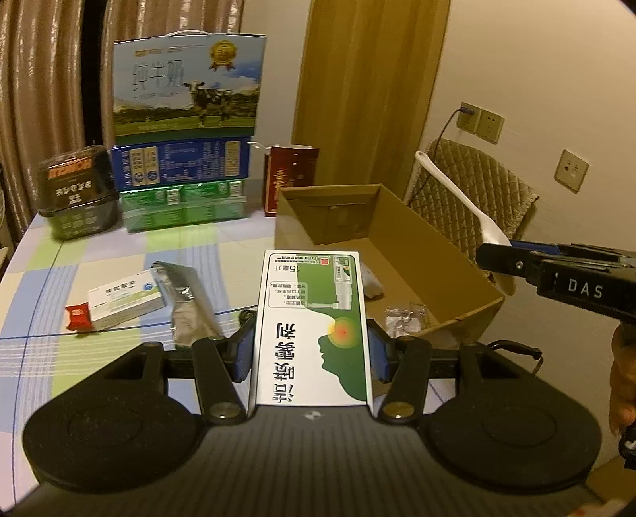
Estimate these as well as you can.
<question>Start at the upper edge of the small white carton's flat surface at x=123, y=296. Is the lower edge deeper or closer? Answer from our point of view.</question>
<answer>Closer.</answer>
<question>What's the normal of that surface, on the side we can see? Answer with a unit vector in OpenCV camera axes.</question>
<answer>(0.18, -0.76, -0.62)</answer>
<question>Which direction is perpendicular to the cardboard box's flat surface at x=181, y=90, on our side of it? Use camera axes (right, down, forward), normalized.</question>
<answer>(0.36, 0.63, -0.68)</answer>
